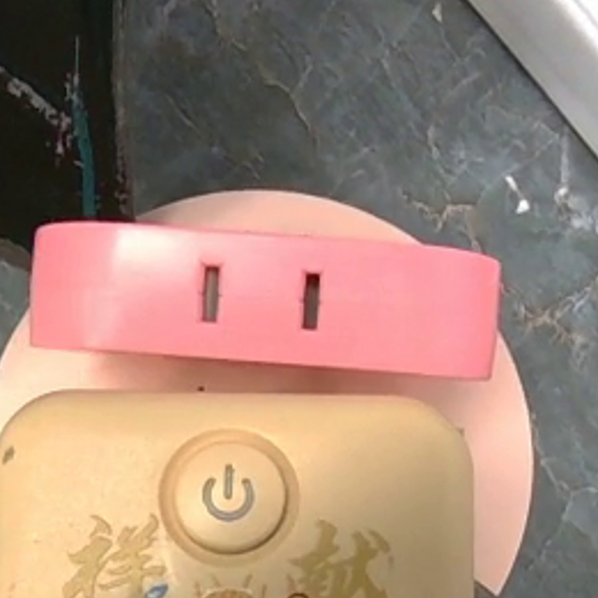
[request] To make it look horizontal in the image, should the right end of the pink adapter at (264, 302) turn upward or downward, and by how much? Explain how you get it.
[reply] Ends: right (498, 319); left (30, 286)
Result: Turn it up by 4°.
